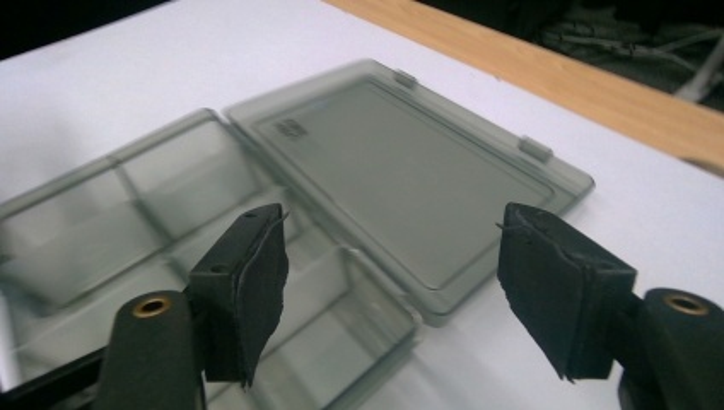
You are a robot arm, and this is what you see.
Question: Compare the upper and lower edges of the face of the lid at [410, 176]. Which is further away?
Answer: upper

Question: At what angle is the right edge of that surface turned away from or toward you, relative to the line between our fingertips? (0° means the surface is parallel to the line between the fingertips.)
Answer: 5 degrees toward

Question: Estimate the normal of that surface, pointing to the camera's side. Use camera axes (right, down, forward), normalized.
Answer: (-0.08, -0.63, -0.77)

